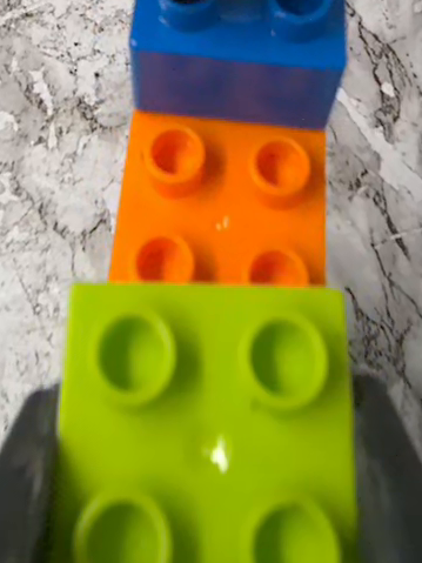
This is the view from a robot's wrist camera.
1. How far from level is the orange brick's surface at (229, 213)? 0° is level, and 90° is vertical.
4 degrees
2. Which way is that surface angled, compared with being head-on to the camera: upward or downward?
Up
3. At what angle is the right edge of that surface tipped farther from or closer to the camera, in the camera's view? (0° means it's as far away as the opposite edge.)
0 degrees
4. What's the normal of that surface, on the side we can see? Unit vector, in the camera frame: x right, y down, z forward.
(-0.02, -0.28, -0.96)
